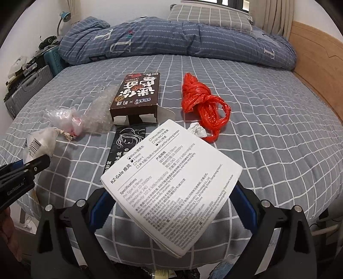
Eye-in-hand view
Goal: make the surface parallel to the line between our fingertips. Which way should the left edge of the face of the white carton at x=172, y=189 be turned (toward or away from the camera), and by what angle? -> turn it 6 deg away from the camera
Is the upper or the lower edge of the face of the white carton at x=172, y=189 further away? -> upper
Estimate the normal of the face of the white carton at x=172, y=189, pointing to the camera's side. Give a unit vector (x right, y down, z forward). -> (0.08, -0.53, -0.84)
